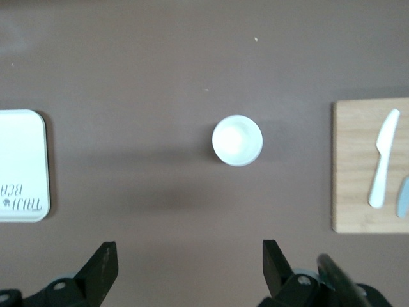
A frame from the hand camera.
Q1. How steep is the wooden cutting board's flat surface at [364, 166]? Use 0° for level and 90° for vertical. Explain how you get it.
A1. Normal (right, down, forward): x=-0.10, y=0.07, z=-0.99
Up: x=-0.08, y=0.07, z=-0.99
Result: 1°

